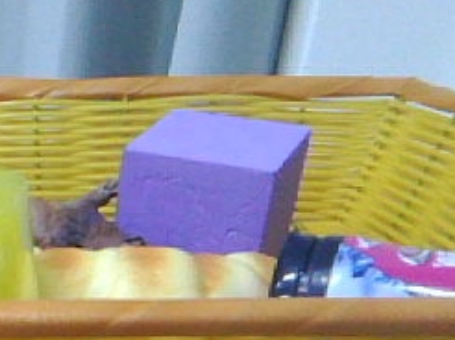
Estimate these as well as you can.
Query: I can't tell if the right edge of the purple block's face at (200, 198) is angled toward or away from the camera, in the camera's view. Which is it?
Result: toward the camera
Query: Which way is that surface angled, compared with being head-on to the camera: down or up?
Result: down
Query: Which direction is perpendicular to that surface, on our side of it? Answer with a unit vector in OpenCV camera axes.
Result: [-0.31, 0.23, -0.92]
